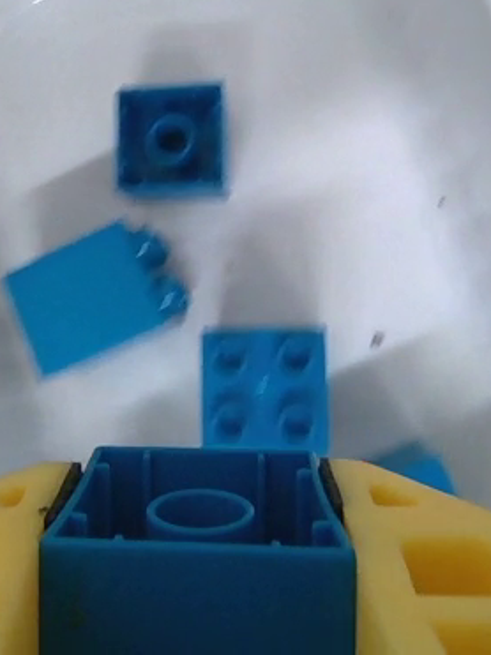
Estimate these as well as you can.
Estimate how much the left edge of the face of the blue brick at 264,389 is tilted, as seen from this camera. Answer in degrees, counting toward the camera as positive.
-1
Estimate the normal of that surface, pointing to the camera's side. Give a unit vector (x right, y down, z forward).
(-0.05, 0.03, -1.00)
